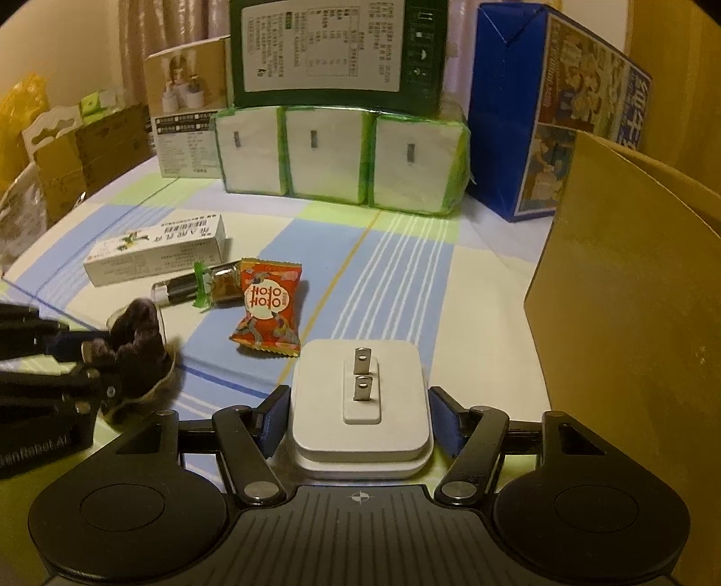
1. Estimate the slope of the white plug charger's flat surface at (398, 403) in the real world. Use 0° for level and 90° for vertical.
1°
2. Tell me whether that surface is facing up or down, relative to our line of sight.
Up
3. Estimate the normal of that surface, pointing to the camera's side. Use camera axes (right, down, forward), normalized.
x=0.02, y=-0.73, z=-0.69
